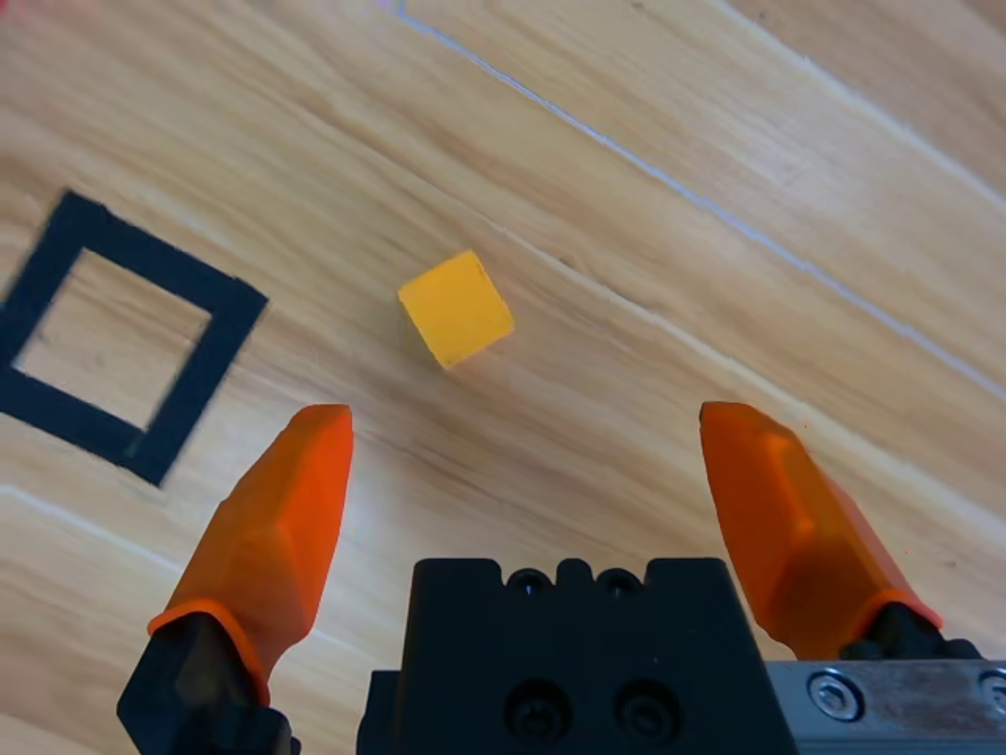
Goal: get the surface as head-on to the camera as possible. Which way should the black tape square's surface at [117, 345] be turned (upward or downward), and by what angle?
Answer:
Turn it 4 deg down
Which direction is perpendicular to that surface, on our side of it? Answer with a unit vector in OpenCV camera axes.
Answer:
(0.16, -0.02, -0.99)
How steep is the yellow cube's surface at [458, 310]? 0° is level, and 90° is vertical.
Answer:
1 deg
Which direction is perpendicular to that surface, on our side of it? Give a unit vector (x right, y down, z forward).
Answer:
(0.16, -0.01, -0.99)
